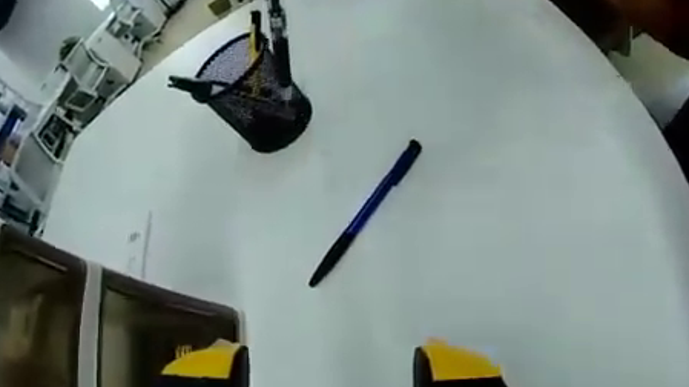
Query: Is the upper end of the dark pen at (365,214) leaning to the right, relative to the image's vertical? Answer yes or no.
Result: yes
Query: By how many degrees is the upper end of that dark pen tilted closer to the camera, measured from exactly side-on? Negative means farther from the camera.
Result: -8
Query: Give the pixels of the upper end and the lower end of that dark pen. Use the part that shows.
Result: (419,142) and (309,285)
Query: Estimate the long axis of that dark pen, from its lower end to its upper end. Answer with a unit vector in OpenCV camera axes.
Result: (0.61, -0.78, 0.13)
